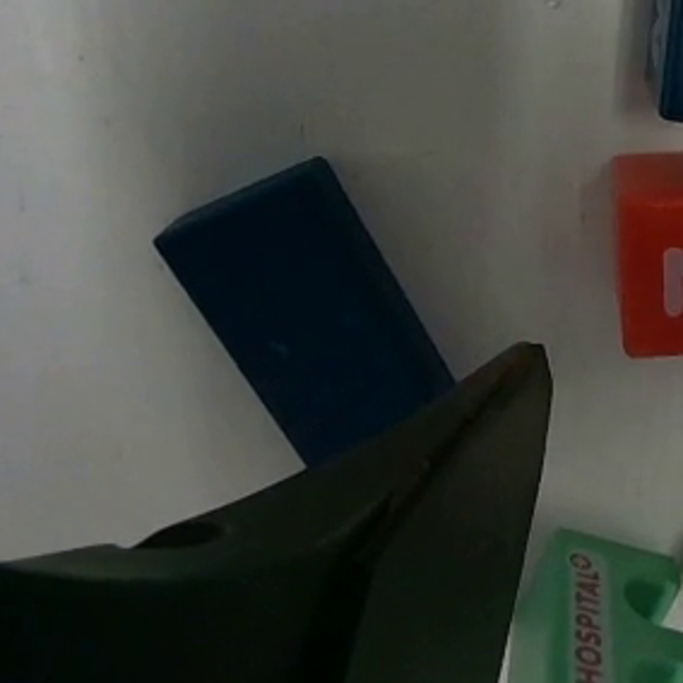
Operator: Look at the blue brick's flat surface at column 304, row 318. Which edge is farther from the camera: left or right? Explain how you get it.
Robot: Normal (right, down, forward): (-0.18, 0.40, -0.90)
Result: left
